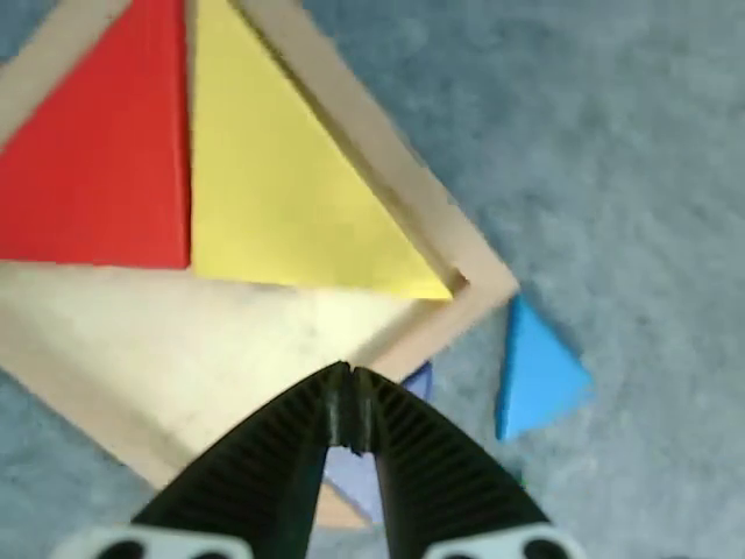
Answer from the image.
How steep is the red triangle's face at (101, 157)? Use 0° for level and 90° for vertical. 1 degree
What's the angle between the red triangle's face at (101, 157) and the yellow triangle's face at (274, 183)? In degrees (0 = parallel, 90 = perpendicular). 1 degree
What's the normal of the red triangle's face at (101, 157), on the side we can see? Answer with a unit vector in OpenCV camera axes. x=0.01, y=0.31, z=-0.95
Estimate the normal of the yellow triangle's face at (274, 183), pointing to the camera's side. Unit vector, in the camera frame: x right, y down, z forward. x=0.03, y=0.31, z=-0.95
